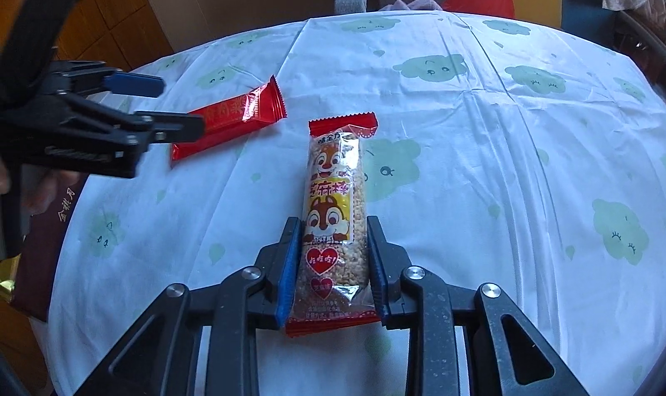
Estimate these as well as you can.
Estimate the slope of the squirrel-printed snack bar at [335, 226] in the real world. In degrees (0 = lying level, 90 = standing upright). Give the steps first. Ends: upper [337, 111]; lower [332, 339]
Axis, lower to upper (right, down, forward): (0.02, -0.88, 0.48)
Up: (-0.19, -0.50, -0.84)
Result: 2 degrees.
